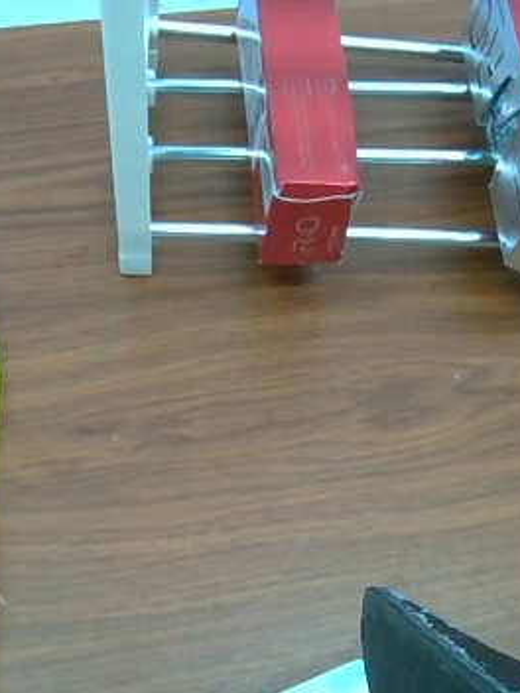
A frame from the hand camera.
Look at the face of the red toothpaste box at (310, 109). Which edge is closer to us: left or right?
The left edge.

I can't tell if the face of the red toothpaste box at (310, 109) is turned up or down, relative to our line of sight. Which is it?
Up.

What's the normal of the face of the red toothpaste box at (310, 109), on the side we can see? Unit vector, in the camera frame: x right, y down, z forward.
(0.08, -0.60, -0.80)

